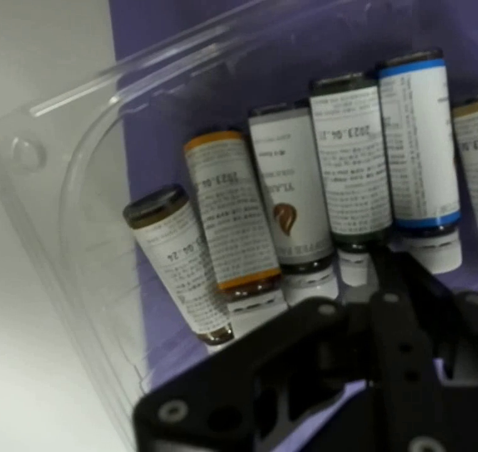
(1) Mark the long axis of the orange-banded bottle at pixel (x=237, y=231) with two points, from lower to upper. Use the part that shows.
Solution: (x=262, y=330) and (x=211, y=131)
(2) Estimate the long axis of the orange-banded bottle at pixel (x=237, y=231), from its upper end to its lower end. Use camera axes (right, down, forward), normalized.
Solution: [0.24, 0.95, 0.18]
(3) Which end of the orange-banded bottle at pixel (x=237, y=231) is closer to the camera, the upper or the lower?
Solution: the upper end
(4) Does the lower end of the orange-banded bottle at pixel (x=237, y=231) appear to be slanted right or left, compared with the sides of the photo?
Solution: right
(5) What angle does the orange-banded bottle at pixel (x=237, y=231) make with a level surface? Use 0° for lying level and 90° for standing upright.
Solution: 1 degree
